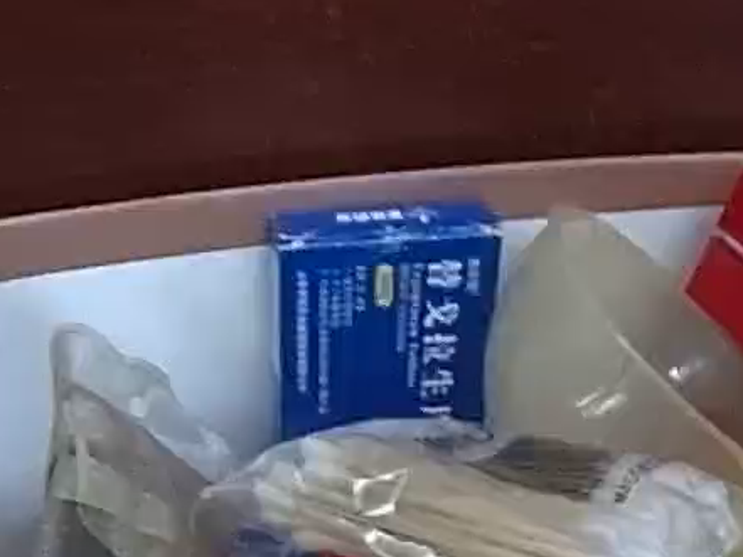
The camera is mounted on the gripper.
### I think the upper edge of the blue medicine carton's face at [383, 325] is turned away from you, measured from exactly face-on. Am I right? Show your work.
Normal (right, down, forward): x=0.18, y=0.44, z=-0.88
Result: No

